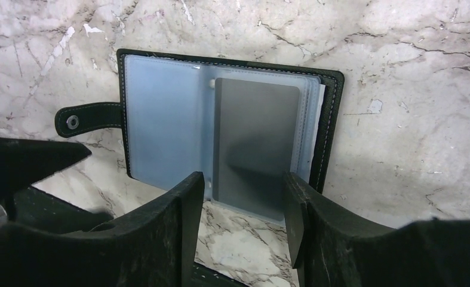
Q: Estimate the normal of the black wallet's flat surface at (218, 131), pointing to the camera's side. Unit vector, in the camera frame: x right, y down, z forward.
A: x=-0.42, y=0.26, z=-0.87
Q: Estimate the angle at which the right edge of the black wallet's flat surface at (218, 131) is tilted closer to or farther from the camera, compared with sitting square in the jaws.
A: 21 deg closer to the camera
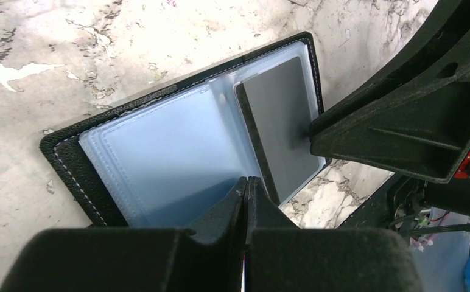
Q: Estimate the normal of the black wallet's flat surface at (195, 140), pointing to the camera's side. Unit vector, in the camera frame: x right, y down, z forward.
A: x=0.56, y=0.10, z=-0.82
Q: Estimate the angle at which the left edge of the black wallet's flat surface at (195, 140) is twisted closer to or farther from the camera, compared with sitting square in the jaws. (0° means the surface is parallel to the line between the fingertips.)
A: 39 deg closer to the camera
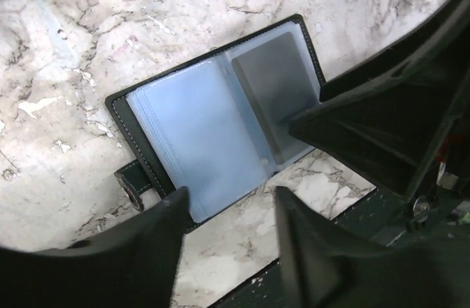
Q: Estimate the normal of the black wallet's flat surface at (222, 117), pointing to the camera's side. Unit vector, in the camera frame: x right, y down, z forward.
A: x=0.40, y=0.08, z=-0.91
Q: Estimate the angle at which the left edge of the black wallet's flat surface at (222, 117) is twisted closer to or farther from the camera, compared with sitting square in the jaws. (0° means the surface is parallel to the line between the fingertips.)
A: 25 deg closer to the camera
